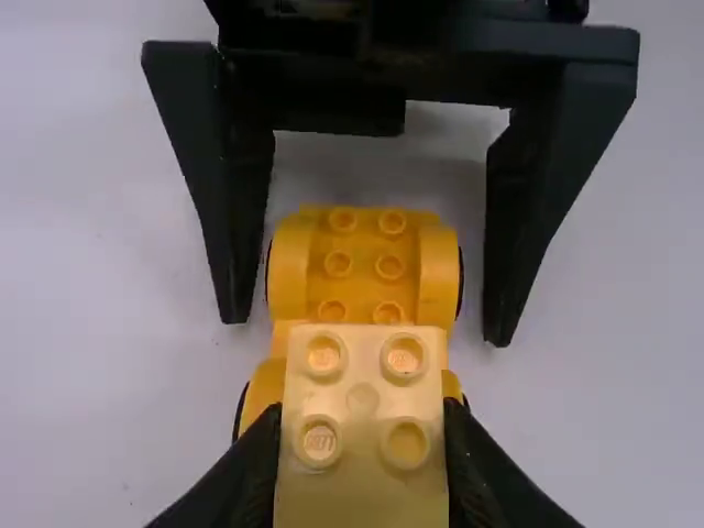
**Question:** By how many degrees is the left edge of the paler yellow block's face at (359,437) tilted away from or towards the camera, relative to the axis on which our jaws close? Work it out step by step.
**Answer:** Normal (right, down, forward): [-0.05, -0.37, -0.93]
Line between the fingertips: [1.00, -0.01, -0.03]
Result: Away from the camera by 2°

